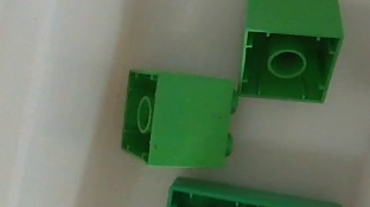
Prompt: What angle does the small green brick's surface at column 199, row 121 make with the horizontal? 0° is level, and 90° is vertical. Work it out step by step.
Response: Normal (right, down, forward): x=0.47, y=0.13, z=-0.87
Up: x=-0.13, y=0.05, z=-0.99
Result: 36°

